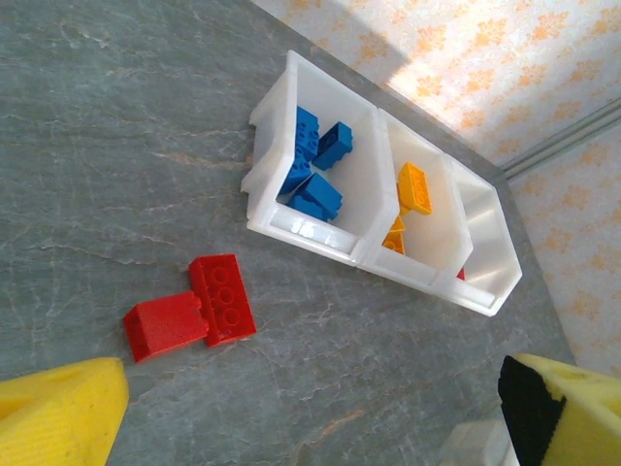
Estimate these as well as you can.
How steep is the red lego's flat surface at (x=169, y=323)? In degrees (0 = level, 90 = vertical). 0 degrees
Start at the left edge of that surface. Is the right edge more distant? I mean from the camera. Yes
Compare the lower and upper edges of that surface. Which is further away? Upper
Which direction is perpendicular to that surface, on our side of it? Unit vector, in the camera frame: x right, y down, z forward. [0.60, -0.42, -0.68]
